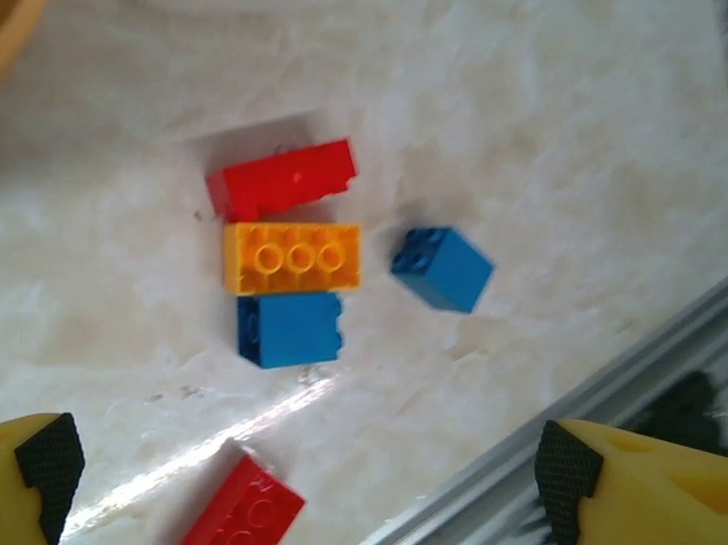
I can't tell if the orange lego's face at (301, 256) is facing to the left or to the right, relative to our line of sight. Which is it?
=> To the right.
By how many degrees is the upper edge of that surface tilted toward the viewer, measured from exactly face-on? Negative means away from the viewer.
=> 3
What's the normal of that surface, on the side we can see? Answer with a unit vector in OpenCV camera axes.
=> [0.49, 0.07, -0.87]
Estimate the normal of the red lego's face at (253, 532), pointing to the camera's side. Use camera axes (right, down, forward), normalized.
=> [0.49, 0.04, -0.87]
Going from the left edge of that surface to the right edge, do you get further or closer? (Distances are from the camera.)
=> Further.
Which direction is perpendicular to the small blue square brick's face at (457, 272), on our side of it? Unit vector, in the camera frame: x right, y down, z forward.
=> [0.53, 0.04, -0.85]
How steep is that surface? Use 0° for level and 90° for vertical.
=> 0°.
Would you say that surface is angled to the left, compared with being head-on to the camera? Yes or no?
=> No.
